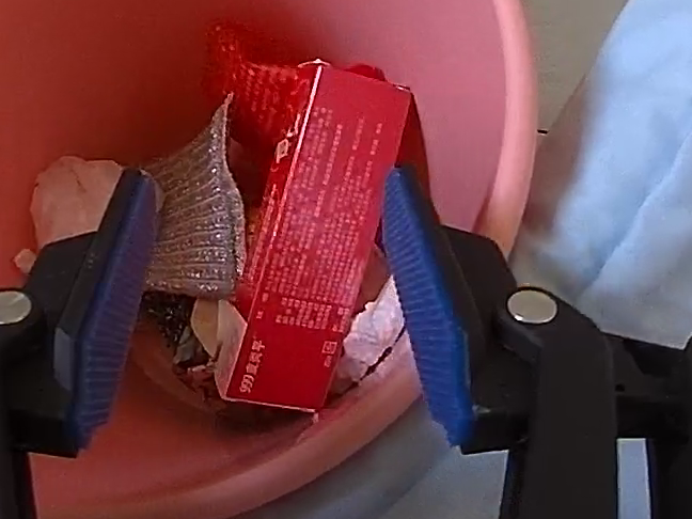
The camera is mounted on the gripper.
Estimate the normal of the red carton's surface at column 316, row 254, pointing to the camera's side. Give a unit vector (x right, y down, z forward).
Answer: [0.26, 0.21, -0.94]
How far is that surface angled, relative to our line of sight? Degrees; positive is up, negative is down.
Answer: -12
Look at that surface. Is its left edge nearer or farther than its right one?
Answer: nearer
